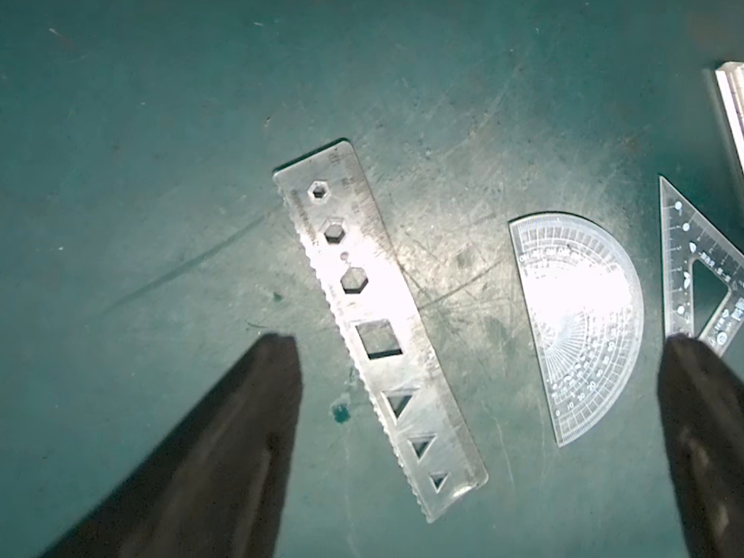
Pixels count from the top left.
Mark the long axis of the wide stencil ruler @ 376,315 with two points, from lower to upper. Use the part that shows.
456,505 and 308,155
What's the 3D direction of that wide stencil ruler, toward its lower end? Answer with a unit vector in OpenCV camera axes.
x=0.40, y=0.81, z=0.43
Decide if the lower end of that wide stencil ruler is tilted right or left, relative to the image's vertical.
Right.
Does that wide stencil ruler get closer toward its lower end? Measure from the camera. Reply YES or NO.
NO
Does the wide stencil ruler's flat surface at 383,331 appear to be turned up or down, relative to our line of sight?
Down.
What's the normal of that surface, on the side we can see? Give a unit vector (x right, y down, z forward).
x=0.09, y=0.43, z=-0.90
